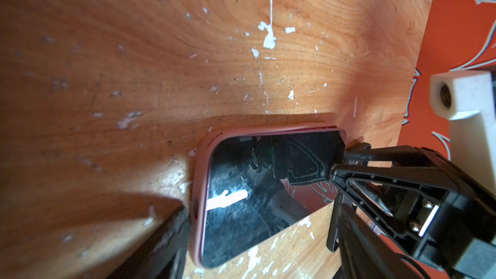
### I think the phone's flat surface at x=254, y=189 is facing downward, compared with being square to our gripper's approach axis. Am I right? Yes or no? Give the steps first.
Normal (right, down, forward): [0.60, 0.26, -0.75]
Fingers: [0.04, -0.57, 0.82]
Result: no

